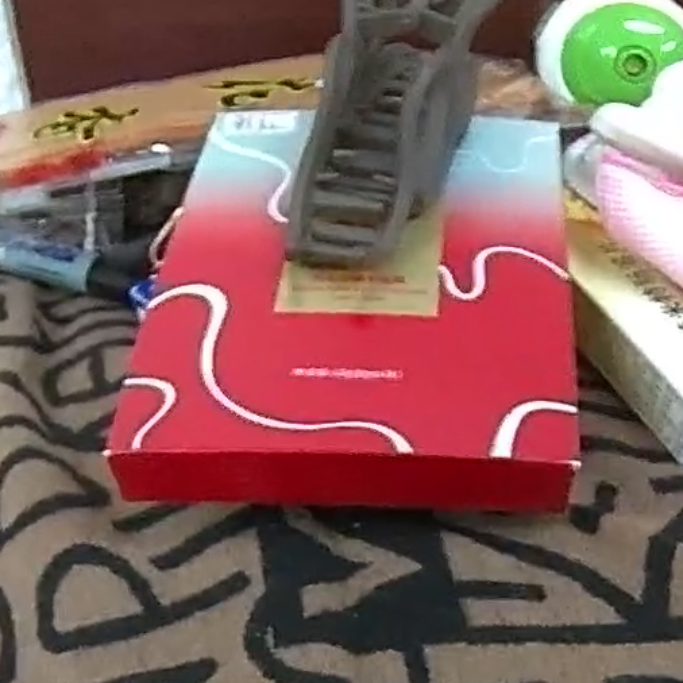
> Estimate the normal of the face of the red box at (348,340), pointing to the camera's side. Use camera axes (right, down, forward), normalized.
x=-0.03, y=-0.70, z=-0.71
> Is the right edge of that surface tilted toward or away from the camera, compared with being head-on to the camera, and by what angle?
2° toward the camera.
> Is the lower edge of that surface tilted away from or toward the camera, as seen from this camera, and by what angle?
45° toward the camera.
